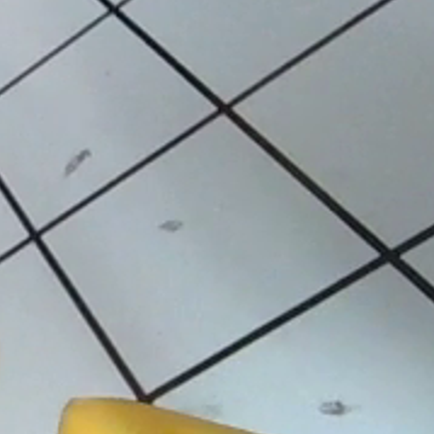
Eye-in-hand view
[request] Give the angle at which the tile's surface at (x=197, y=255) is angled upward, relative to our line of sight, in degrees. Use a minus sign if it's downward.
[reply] 32
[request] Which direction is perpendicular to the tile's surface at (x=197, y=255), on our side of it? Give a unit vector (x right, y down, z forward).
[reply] (-0.33, -0.53, -0.78)
